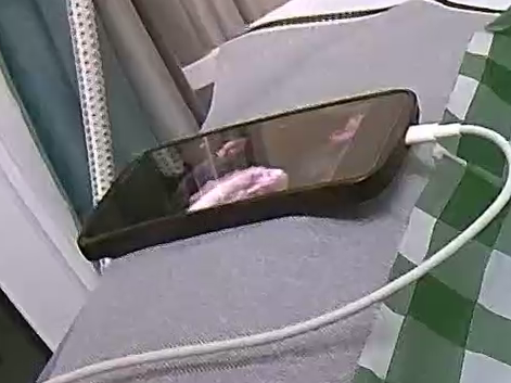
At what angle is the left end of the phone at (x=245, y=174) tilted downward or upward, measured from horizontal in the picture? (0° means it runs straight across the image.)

16° downward.

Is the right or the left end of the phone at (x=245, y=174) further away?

The left end.

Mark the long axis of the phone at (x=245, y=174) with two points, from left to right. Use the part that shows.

(x=75, y=229) and (x=422, y=133)

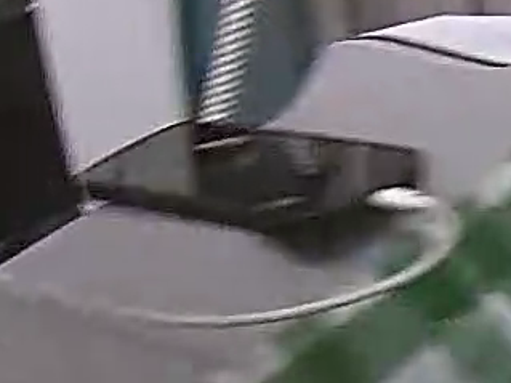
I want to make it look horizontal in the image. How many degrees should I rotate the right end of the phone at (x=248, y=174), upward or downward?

Turn it 2° upward.

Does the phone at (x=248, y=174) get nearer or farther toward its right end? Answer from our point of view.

Nearer.

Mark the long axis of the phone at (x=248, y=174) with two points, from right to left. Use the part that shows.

(x=418, y=182) and (x=79, y=172)

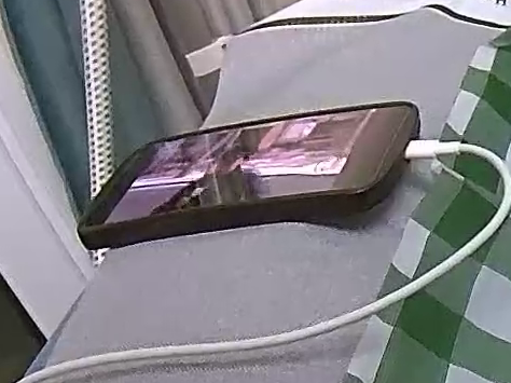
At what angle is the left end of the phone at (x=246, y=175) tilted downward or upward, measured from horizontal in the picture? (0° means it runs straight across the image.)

9° downward.

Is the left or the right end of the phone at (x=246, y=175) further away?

The left end.

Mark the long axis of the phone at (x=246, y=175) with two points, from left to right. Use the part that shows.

(x=76, y=208) and (x=420, y=156)

